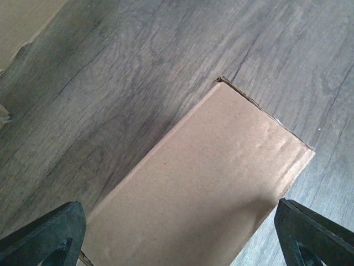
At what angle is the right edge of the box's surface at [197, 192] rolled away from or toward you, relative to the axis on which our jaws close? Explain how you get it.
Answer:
Normal (right, down, forward): x=0.01, y=-0.25, z=-0.97
Line between the fingertips: x=1.00, y=-0.01, z=-0.02
Result: Away from me by 2 degrees
